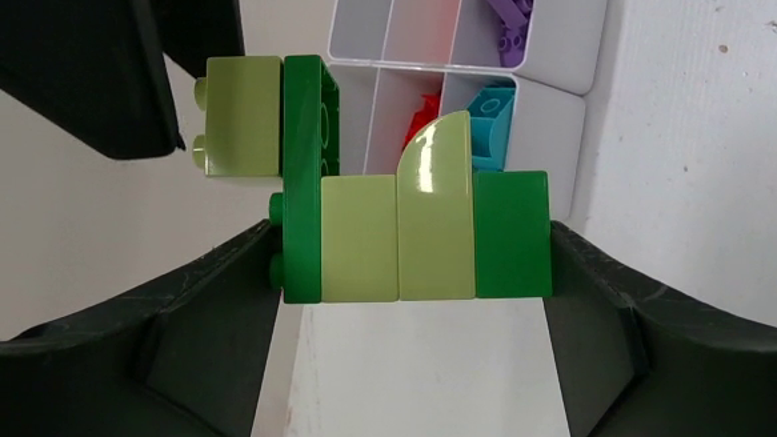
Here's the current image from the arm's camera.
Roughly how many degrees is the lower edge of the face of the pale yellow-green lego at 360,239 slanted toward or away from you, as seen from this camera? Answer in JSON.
{"direction": "away", "degrees": 2}
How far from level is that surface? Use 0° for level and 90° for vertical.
53 deg
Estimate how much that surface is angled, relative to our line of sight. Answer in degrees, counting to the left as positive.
8
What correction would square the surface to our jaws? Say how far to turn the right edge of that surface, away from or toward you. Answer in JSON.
{"turn": "none", "degrees": 0}
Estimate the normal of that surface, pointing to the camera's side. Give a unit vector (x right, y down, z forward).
x=-0.08, y=-0.01, z=-1.00
